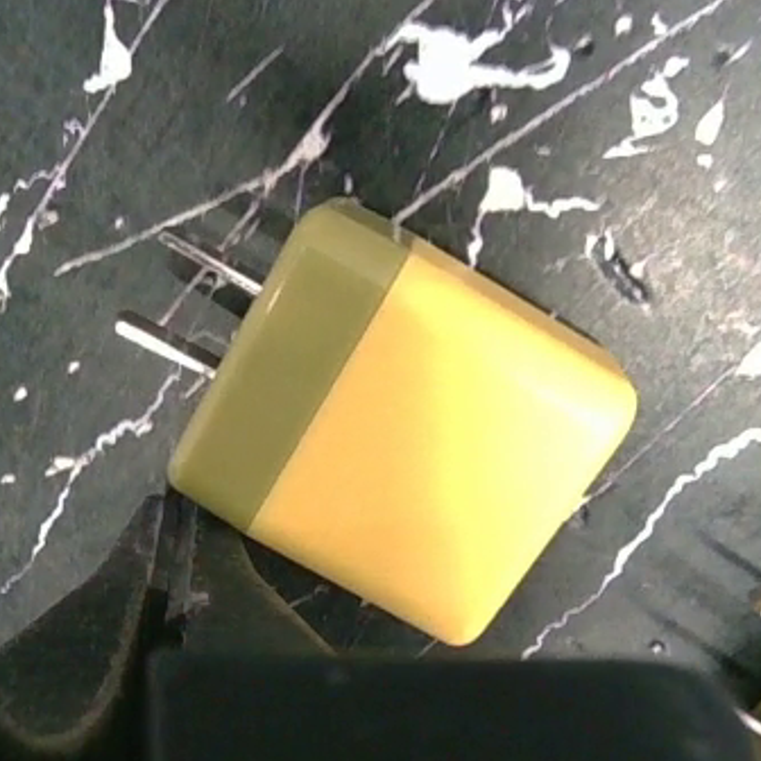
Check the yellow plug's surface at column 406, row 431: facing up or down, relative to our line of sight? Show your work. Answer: Normal (right, down, forward): x=-0.07, y=0.24, z=-0.97
Result: down
